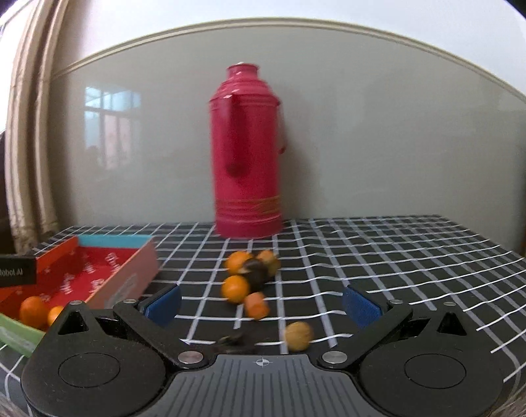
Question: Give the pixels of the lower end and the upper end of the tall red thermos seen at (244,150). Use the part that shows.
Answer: (248,239) and (242,62)

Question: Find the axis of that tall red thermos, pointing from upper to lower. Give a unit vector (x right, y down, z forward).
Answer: [0.03, 0.97, 0.25]

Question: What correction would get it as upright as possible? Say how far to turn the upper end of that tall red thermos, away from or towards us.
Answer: turn it away from us by 1°

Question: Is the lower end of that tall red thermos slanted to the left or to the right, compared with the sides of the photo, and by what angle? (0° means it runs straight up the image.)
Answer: right by 2°

